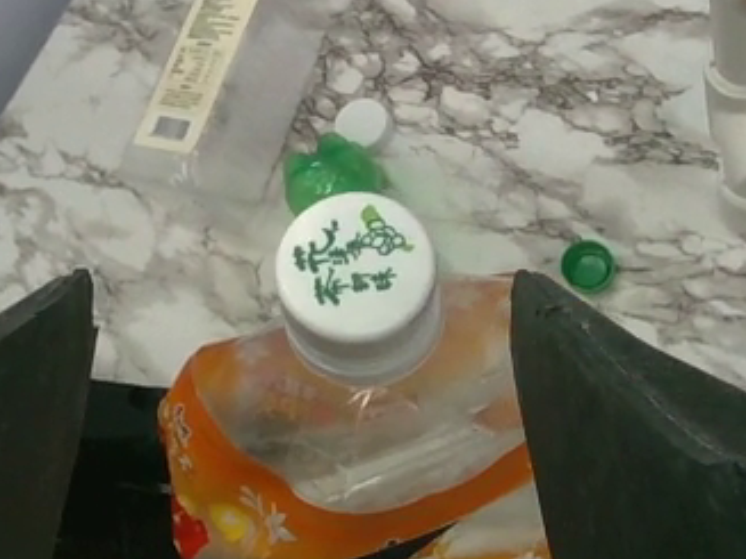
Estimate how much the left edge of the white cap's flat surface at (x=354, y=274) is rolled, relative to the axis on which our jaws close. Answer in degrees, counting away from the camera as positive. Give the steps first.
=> Normal (right, down, forward): [-0.03, -0.33, -0.94]
Line between the fingertips: [1.00, -0.02, 0.03]
Result: 3
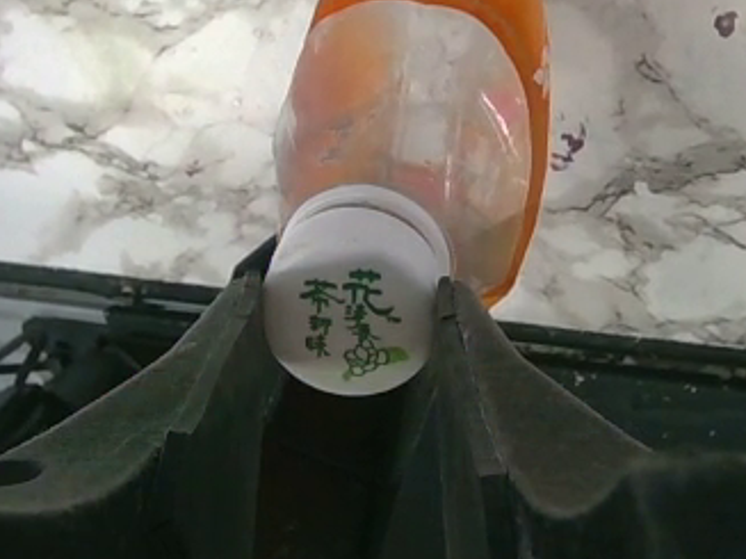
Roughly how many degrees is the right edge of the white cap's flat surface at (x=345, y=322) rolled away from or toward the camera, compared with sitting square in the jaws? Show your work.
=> Normal (right, down, forward): [-0.04, 0.54, -0.84]
Line between the fingertips: [1.00, -0.01, -0.04]
Result: 1° toward
